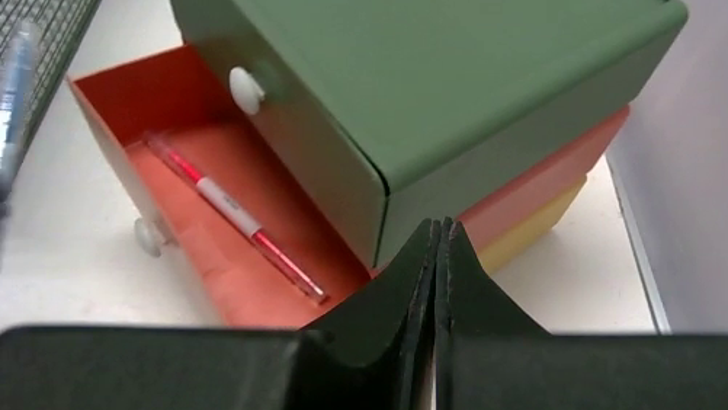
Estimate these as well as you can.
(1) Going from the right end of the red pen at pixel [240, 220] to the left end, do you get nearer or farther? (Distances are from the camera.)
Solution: Farther.
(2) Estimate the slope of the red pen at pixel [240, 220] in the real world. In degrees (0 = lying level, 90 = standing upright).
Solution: 1 degree.
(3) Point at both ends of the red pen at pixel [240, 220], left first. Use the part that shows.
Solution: [148, 133] and [324, 300]
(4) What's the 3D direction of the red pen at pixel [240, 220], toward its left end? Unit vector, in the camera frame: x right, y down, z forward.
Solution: x=-0.71, y=-0.61, z=0.36
